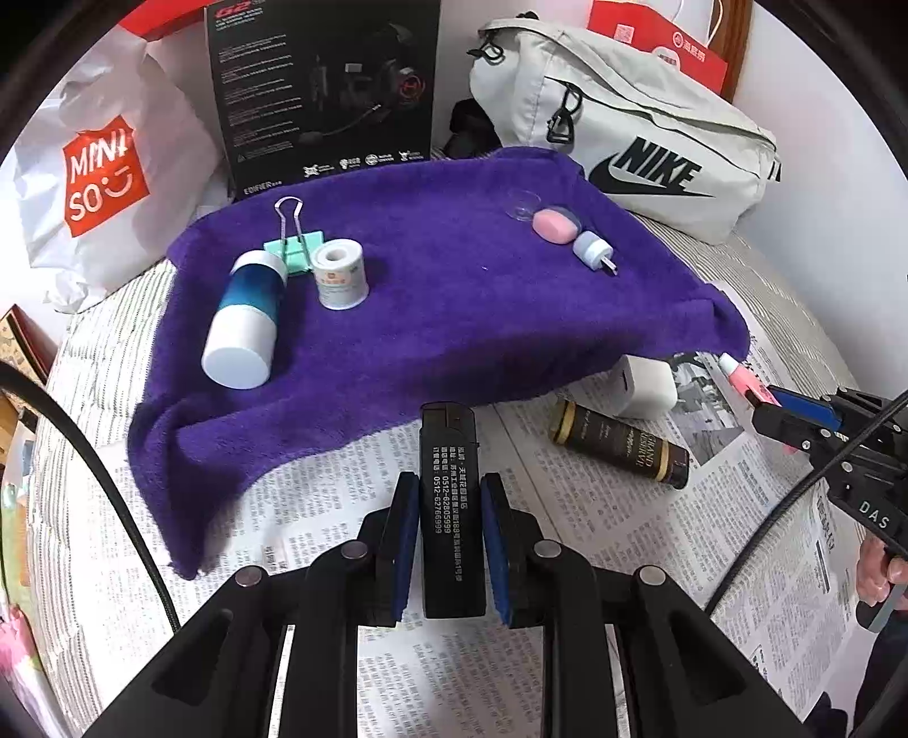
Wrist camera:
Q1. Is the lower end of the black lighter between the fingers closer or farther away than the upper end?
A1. Closer

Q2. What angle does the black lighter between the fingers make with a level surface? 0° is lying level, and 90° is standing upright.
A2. 0°

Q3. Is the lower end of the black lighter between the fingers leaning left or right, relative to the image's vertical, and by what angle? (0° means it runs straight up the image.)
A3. 1° right

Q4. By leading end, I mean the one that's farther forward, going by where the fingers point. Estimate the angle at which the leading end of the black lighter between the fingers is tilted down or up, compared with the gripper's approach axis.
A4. 44° up

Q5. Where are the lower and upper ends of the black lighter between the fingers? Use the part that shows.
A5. (x=453, y=618) and (x=450, y=402)

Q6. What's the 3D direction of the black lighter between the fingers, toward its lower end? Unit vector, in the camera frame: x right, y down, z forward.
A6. (0.02, 0.82, -0.57)

